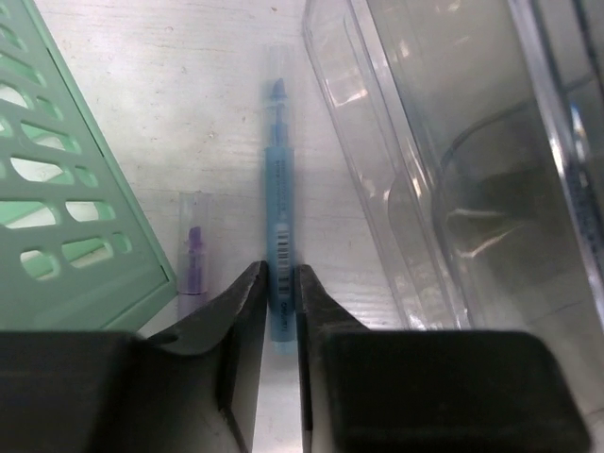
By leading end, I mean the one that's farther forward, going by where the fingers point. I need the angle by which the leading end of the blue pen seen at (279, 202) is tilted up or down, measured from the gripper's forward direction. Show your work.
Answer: Ends: upper (276, 45); lower (282, 351)
Axis, lower to upper (right, down, forward): [-0.02, -1.00, 0.00]
Fingers: [0.00, -0.77, 0.64]
Result: 40 deg up
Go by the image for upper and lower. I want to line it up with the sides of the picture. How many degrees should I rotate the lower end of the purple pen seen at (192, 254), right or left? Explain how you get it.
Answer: Ends: lower (192, 318); upper (193, 192)
Result: turn it 1 deg right
